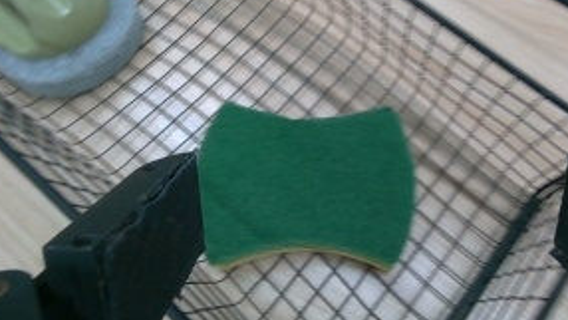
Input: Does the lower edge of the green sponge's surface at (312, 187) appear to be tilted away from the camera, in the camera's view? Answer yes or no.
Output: No
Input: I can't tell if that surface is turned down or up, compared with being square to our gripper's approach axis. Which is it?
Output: Up
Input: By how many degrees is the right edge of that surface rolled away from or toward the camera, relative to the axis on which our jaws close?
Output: Away by 3°
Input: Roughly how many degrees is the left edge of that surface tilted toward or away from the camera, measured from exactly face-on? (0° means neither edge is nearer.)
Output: Away by 1°
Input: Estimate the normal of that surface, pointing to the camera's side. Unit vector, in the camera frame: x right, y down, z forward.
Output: [-0.07, -0.32, -0.95]
